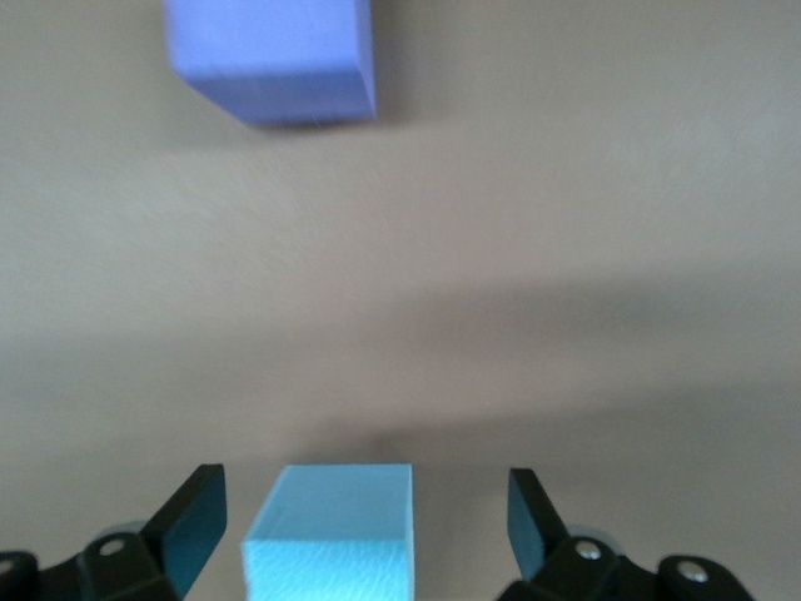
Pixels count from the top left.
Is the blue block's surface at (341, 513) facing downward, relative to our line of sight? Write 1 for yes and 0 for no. 0
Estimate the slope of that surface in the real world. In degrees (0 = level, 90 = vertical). 88°
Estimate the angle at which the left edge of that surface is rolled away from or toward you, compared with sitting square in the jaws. Away by 1°
